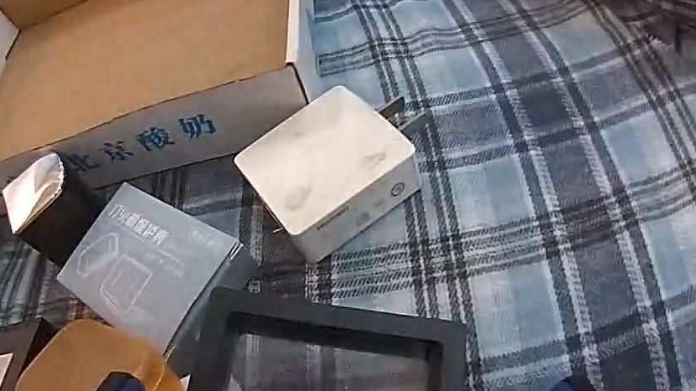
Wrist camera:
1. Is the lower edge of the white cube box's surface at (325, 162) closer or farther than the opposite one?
closer
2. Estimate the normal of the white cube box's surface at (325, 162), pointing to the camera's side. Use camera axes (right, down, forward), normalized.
x=-0.22, y=-0.54, z=-0.81
